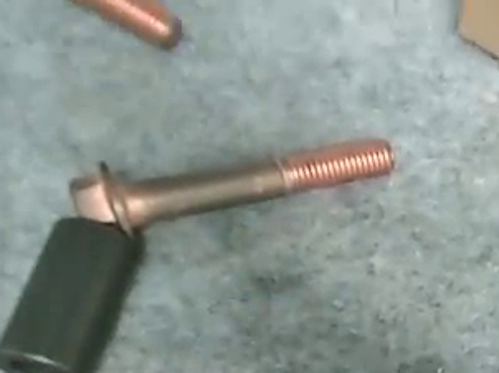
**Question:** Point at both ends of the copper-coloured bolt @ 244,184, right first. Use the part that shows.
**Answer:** 394,155 and 77,216

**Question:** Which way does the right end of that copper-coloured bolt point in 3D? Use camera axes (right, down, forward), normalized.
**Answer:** (0.95, -0.23, 0.21)

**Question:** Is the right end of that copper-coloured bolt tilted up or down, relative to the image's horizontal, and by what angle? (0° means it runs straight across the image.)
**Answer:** 11° up

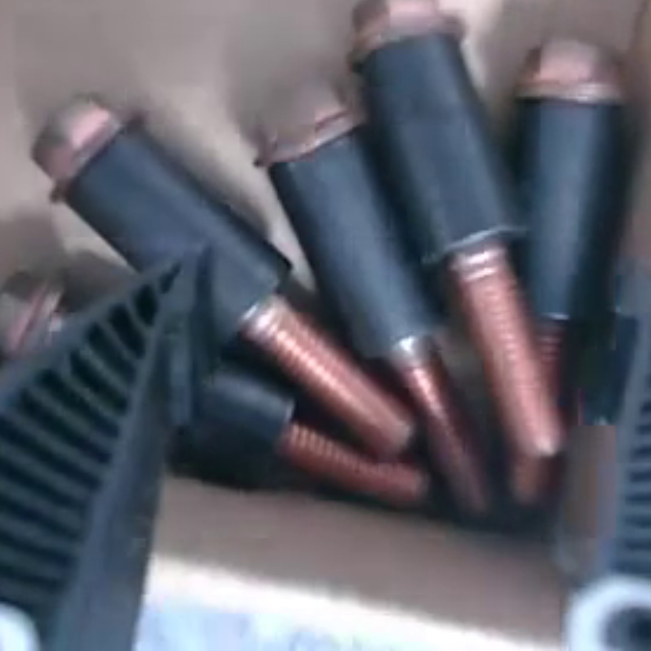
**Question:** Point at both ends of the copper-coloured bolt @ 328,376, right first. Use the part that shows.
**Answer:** 406,446 and 253,309

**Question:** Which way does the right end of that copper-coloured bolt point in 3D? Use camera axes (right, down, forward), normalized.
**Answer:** (0.74, 0.65, 0.18)

